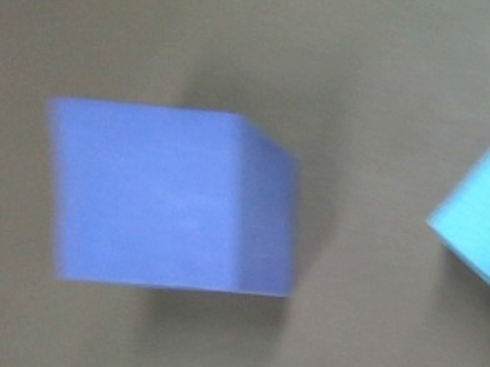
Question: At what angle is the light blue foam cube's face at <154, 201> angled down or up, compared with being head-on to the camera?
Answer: 8° up

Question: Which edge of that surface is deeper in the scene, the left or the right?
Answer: left

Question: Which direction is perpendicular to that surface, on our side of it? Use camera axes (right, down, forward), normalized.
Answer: [-0.35, -0.16, -0.92]

